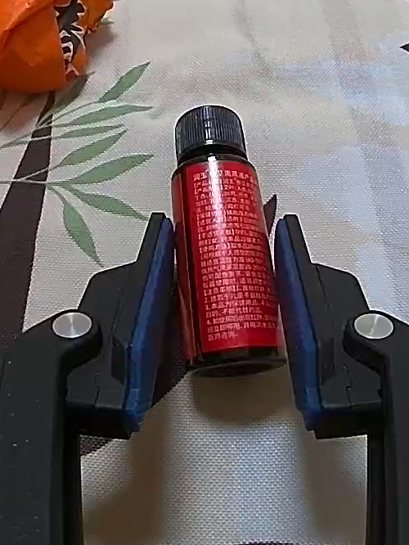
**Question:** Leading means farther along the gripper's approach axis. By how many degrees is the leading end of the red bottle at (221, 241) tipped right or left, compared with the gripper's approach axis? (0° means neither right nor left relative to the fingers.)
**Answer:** 7 degrees left

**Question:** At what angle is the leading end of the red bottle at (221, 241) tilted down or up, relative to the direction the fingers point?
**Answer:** 34 degrees up

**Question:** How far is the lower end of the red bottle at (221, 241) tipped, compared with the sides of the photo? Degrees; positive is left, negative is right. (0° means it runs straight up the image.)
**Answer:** -6

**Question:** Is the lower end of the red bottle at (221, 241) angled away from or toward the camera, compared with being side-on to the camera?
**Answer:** toward

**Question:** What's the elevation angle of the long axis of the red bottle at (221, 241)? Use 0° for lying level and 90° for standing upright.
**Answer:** 1 degree

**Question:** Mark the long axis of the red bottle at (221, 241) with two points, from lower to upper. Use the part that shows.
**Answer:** (236, 374) and (206, 106)

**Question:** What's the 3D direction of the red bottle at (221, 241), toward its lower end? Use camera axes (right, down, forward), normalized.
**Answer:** [0.08, 0.92, -0.37]

